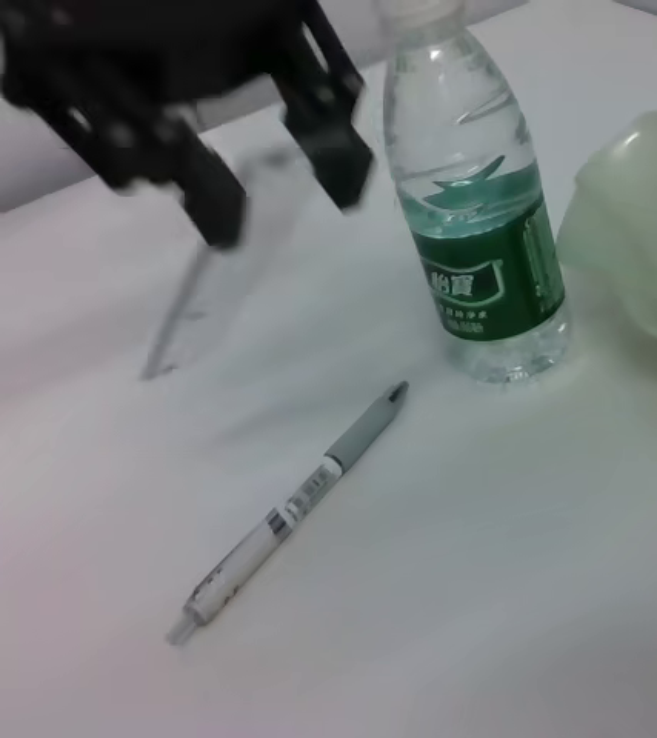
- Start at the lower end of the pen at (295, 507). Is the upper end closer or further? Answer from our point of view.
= Further.
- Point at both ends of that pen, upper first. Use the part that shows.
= (408, 385) and (168, 642)
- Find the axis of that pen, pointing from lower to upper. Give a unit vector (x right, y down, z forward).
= (0.62, -0.62, 0.48)
